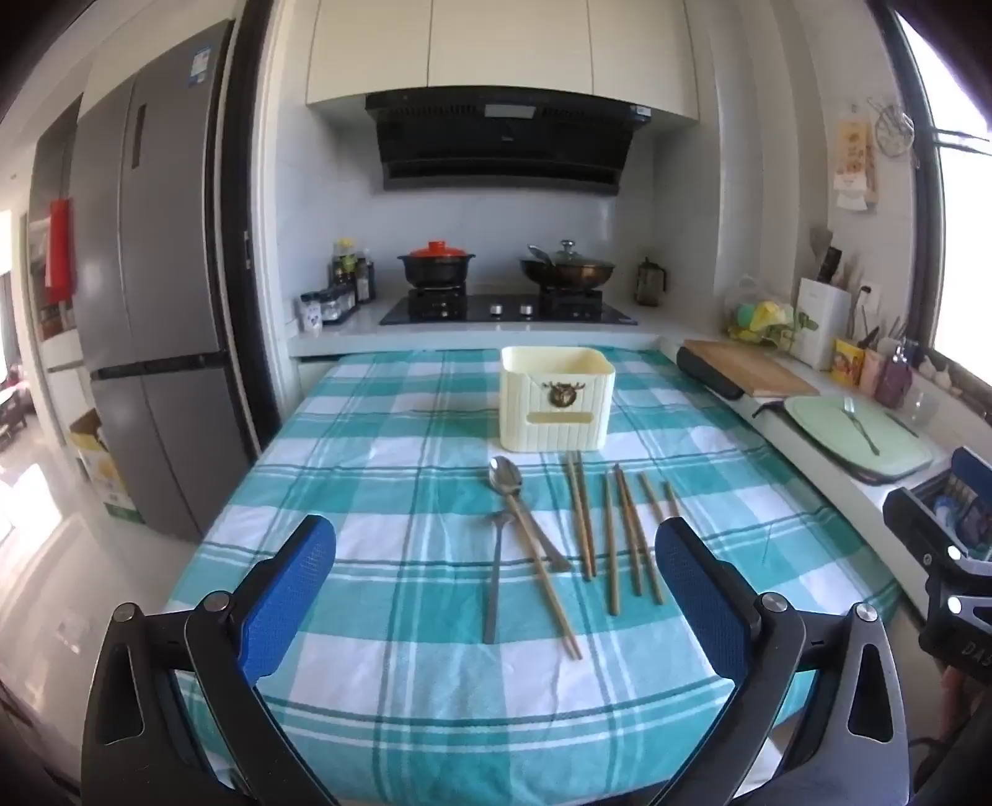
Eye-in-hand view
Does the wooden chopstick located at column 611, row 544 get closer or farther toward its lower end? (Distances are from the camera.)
Closer
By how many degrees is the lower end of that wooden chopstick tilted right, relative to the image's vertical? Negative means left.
5
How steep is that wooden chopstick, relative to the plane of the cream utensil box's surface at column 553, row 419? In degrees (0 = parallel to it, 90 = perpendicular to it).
79 degrees
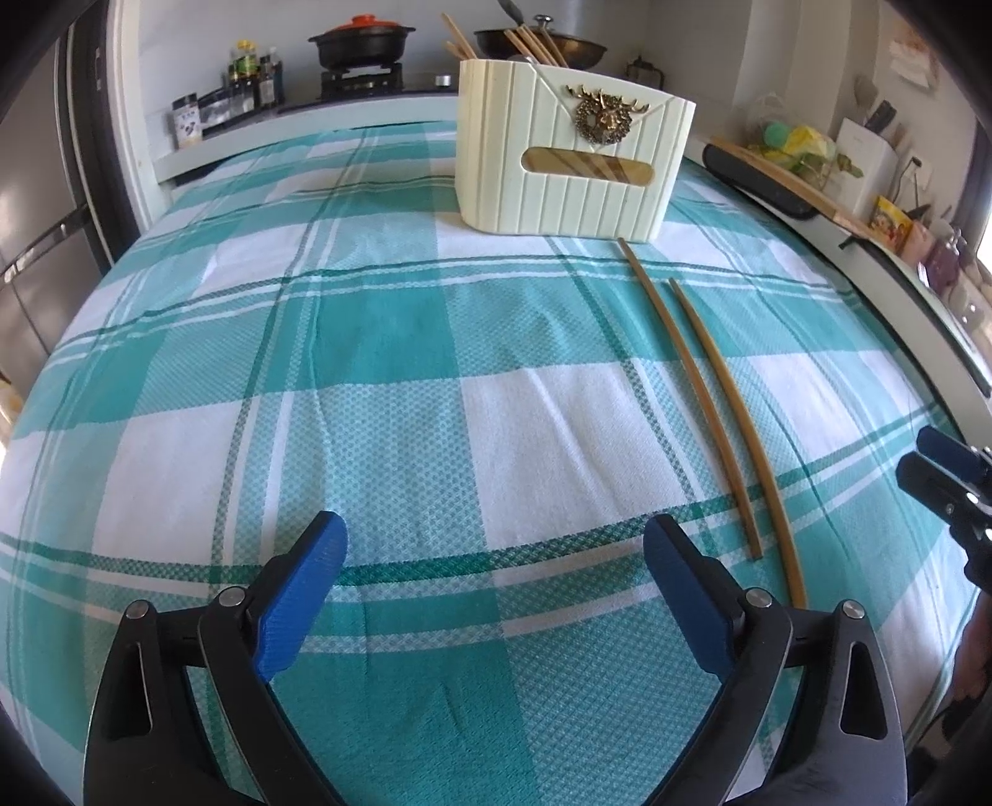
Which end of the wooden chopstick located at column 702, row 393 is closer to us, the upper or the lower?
The lower end
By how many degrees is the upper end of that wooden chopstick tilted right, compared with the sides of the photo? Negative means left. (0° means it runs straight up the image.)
-24
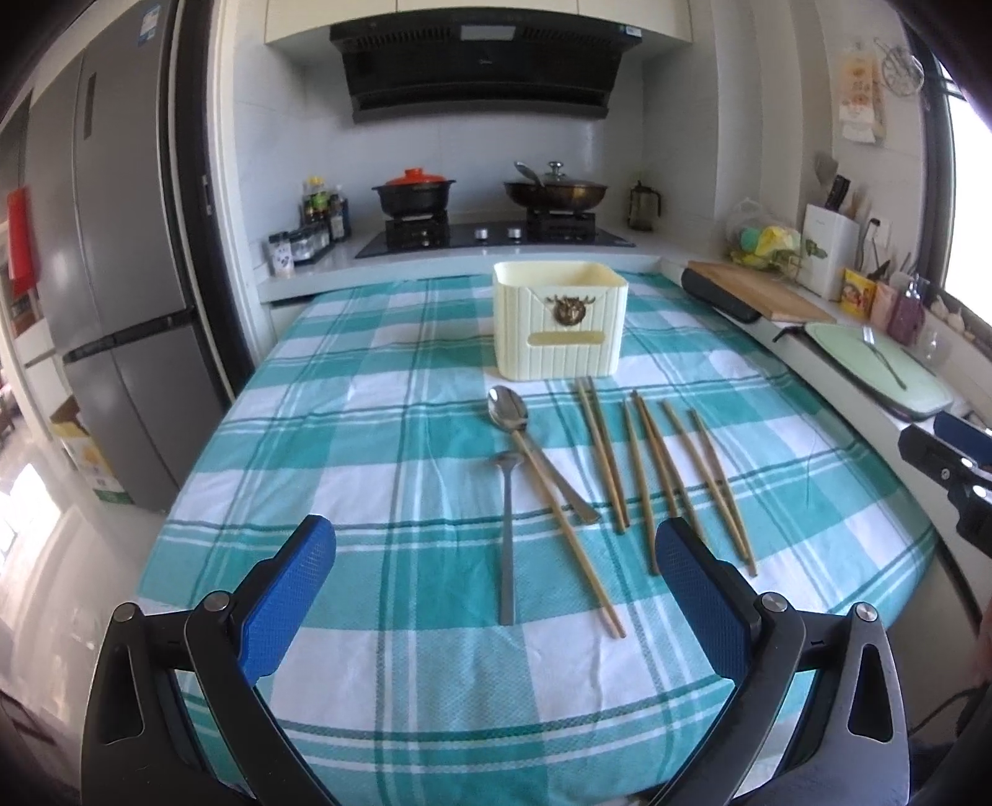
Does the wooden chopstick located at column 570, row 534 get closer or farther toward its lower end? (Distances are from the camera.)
Closer
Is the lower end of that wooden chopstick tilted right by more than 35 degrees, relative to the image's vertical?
No
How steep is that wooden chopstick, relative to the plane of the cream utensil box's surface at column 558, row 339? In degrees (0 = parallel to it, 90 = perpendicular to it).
79 degrees
